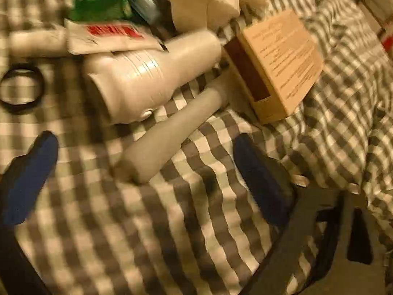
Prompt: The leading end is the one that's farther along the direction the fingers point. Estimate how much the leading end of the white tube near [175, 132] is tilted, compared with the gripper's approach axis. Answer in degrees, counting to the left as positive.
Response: -51

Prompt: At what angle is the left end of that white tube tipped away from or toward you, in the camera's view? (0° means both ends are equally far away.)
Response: toward by 30 deg

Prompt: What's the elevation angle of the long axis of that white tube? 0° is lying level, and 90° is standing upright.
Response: 5 deg

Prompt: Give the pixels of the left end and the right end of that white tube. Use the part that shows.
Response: [118, 179] and [228, 80]

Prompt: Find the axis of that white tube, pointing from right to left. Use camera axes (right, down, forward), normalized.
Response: (-0.61, 0.63, -0.47)

